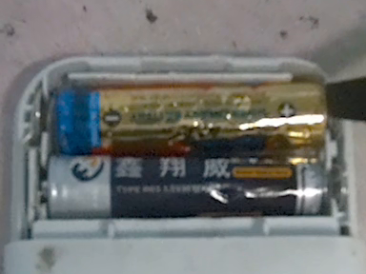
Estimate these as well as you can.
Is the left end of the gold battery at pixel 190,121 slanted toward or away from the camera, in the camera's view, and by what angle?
toward by 4 degrees
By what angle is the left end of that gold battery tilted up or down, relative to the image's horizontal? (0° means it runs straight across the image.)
down by 1 degree
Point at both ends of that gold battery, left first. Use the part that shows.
52,124 and 327,118
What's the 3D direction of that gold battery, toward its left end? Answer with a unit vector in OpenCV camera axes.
(-1.00, 0.02, -0.06)
